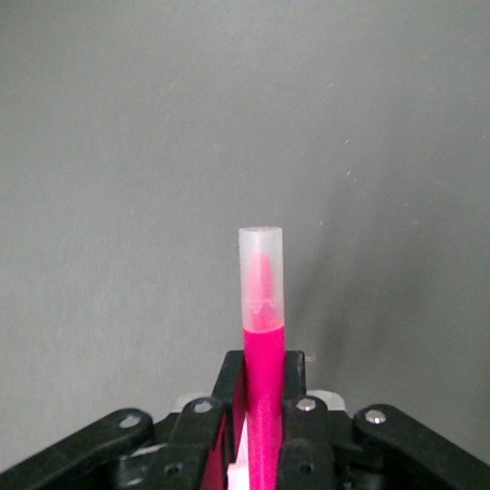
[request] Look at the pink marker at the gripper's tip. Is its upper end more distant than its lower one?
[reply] nope
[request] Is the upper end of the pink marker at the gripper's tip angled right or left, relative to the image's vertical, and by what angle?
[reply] 0 degrees
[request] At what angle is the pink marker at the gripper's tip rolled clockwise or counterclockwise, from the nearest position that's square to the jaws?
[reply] 1 degree clockwise
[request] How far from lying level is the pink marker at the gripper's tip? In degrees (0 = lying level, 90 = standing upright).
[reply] 12 degrees
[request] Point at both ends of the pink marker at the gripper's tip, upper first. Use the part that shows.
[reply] [262, 228] and [264, 489]
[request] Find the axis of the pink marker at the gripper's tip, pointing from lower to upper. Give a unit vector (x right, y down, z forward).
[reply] (-0.01, -1.00, -0.08)
